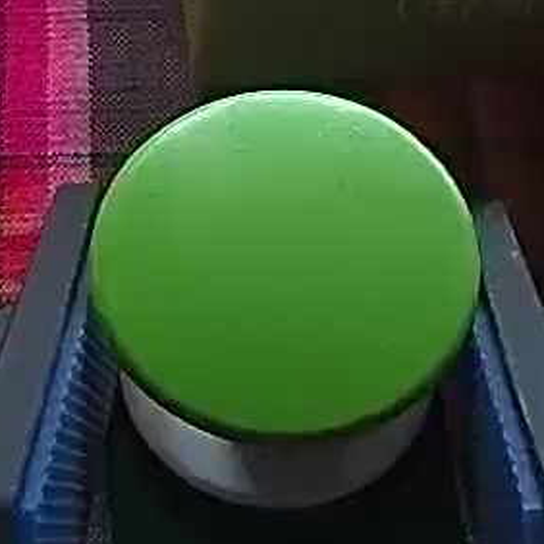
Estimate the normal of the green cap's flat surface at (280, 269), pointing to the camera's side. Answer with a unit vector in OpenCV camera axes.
x=0.00, y=-0.35, z=-0.94

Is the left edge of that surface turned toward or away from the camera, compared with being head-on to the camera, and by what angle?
0°

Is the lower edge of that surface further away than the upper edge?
No

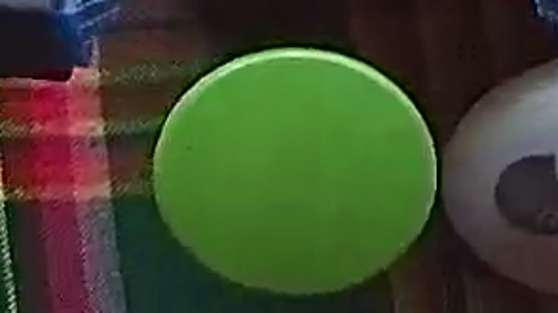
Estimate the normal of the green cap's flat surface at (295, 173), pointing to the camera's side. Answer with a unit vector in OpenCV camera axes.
x=0.07, y=0.02, z=-1.00

